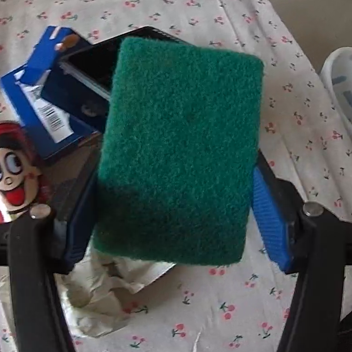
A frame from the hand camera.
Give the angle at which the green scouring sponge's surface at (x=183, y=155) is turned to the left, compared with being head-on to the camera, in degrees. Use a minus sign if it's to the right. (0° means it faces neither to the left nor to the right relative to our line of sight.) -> -7
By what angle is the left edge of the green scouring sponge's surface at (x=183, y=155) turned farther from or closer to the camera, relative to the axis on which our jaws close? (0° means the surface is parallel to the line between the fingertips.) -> 5° closer to the camera
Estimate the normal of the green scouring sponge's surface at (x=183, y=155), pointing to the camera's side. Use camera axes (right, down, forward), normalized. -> (0.10, 0.09, -0.99)
